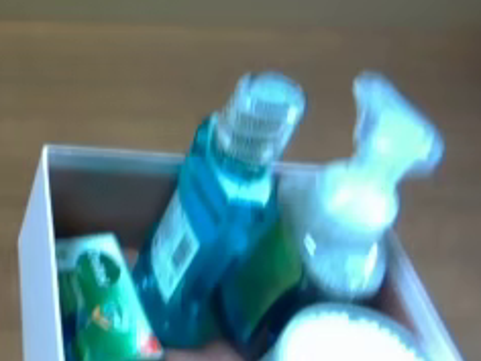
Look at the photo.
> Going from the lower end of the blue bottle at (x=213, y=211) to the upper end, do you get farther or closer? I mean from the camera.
Closer
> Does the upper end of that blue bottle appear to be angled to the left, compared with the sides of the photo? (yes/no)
No
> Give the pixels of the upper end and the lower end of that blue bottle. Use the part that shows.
(x=274, y=72) and (x=155, y=341)
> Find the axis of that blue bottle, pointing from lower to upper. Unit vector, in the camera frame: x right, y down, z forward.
(0.31, -0.76, -0.56)
